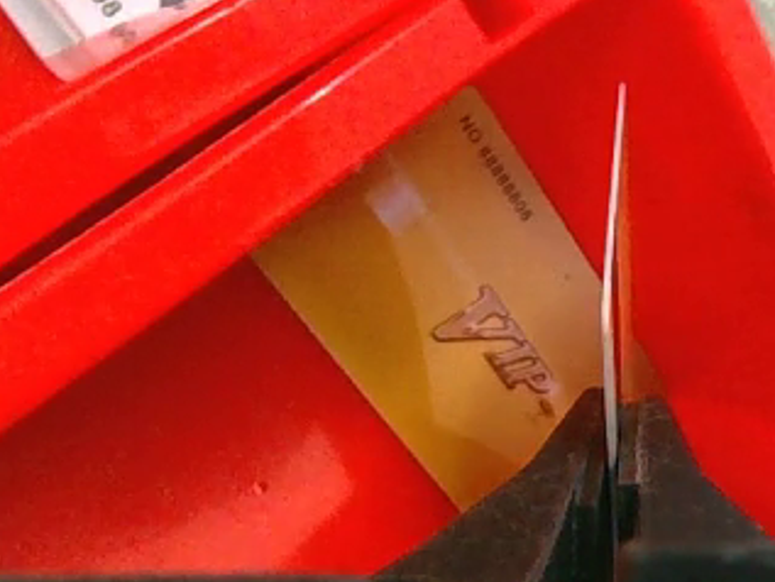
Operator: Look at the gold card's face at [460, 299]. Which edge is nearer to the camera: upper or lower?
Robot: The upper edge.
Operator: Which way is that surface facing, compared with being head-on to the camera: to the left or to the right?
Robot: To the right.
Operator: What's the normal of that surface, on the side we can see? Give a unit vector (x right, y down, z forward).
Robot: (0.30, 0.14, -0.94)
